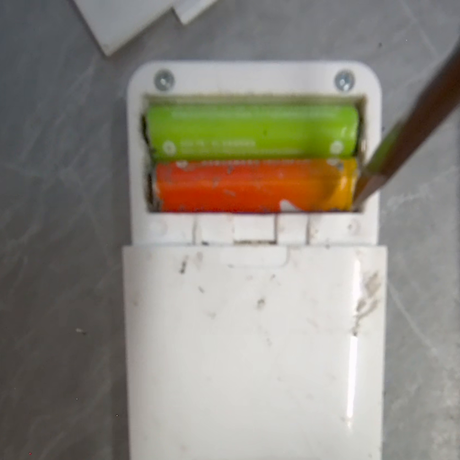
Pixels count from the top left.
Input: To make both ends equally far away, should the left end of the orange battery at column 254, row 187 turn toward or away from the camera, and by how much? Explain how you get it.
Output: Ends: left column 152, row 189; right column 356, row 185
Axis, right to left (right, down, forward): [-1.00, 0.03, 0.08]
Result: turn it 1° toward the camera
